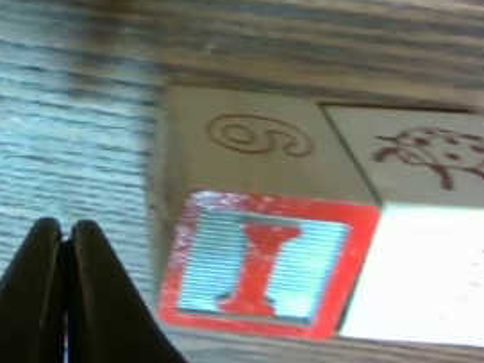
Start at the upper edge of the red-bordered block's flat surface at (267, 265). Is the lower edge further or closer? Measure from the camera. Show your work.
Normal (right, down, forward): (0.22, 0.57, -0.79)
Result: Further
